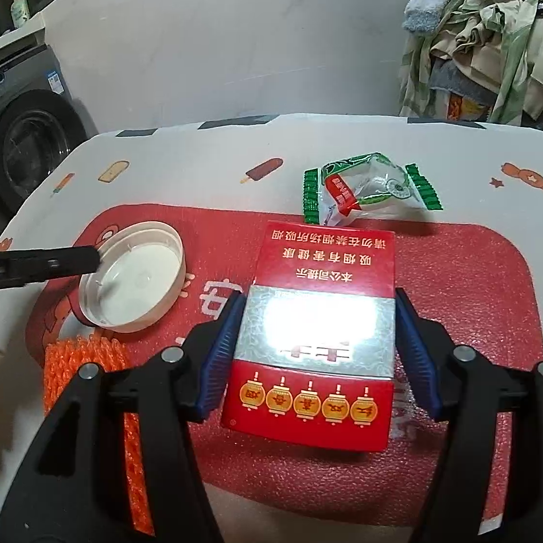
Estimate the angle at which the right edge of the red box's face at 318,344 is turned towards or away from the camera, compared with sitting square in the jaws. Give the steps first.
Normal (right, down, forward): [-0.18, -0.48, -0.86]
Line between the fingertips: [0.99, 0.02, -0.15]
Result: towards the camera by 3°
